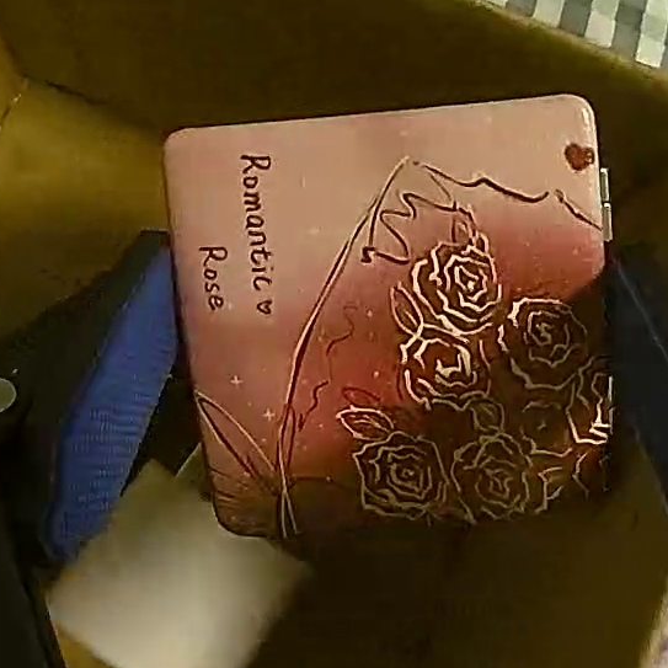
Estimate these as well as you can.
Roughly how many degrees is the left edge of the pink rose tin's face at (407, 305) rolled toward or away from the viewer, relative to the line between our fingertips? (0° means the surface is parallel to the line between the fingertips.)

2° toward the viewer

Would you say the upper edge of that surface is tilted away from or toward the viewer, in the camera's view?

toward the viewer

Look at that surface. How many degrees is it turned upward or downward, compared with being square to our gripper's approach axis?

26° upward

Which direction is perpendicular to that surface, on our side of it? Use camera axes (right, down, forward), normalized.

x=-0.03, y=0.18, z=-0.98

